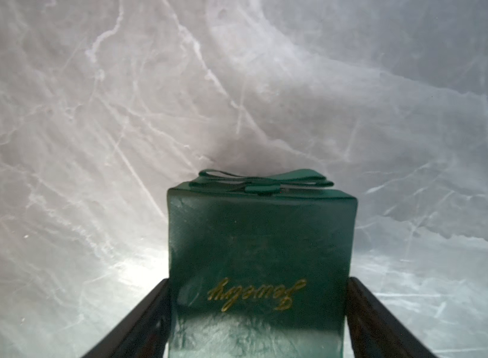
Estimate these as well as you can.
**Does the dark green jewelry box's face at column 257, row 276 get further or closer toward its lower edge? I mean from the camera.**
further

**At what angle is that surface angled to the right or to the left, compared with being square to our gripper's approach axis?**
to the right by 3 deg

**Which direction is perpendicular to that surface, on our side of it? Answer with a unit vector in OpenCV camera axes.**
[-0.04, 0.16, -0.99]

